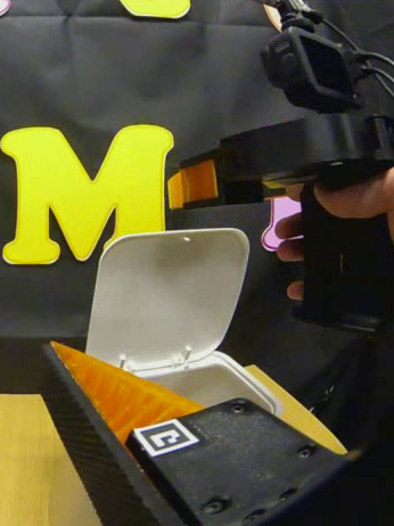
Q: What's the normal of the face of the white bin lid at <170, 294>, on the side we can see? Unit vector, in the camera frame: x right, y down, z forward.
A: [0.51, 0.27, -0.82]
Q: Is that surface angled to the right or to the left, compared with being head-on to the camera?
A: Right.
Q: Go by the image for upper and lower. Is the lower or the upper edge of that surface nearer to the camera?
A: Upper.
